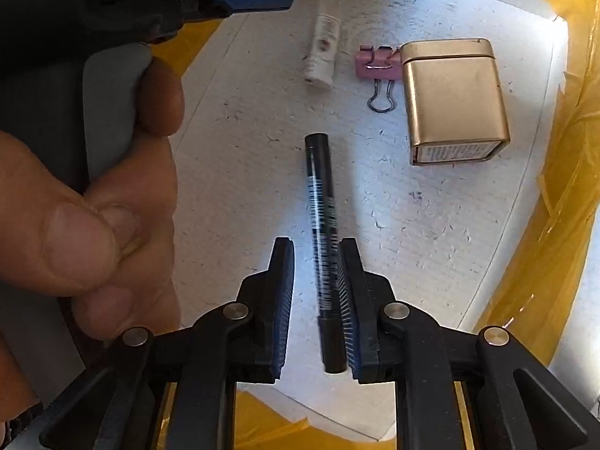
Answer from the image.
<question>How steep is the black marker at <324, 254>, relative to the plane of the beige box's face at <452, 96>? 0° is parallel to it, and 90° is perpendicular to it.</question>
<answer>2 degrees</answer>
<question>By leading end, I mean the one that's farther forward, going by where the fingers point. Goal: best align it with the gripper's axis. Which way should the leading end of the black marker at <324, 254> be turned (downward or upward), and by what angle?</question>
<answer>turn it 63 degrees down</answer>
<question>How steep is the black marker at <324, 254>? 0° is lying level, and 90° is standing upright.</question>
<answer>1 degree</answer>
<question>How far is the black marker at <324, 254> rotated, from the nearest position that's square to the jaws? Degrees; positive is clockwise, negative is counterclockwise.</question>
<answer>-4</answer>
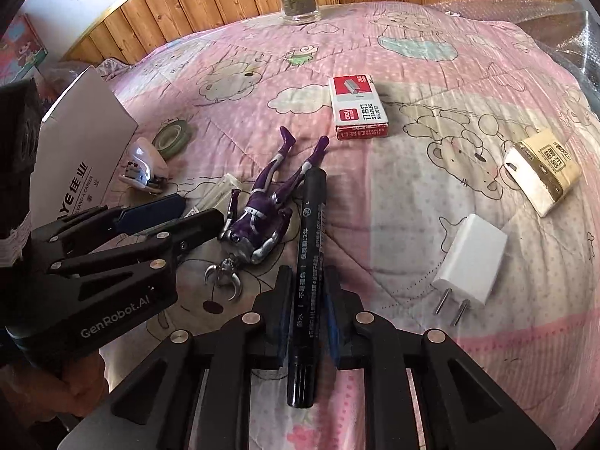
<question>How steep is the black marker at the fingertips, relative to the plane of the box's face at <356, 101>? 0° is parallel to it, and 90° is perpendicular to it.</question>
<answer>1 degree</answer>
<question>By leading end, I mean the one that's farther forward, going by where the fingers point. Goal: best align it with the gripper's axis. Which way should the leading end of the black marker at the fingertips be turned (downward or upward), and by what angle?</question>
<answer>turn it 50 degrees down</answer>
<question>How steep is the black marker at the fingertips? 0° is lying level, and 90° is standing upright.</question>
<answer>1 degree</answer>
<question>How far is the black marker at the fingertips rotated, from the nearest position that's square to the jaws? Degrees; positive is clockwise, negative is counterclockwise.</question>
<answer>5</answer>
